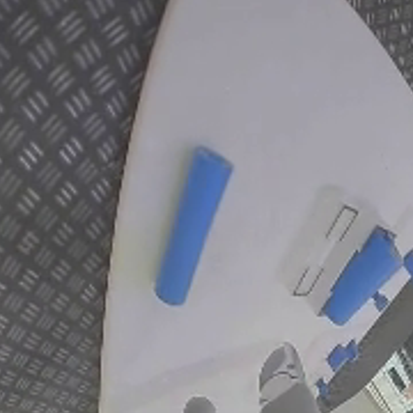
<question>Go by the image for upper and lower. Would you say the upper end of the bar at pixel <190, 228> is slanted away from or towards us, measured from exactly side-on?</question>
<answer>Towards us.</answer>
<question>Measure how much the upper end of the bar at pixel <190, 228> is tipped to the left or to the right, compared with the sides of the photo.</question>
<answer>17° to the right.</answer>
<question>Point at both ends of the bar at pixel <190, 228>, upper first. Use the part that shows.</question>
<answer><215, 152> and <168, 303></answer>
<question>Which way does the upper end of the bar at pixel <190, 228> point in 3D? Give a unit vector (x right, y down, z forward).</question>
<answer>(0.35, -0.88, -0.31)</answer>
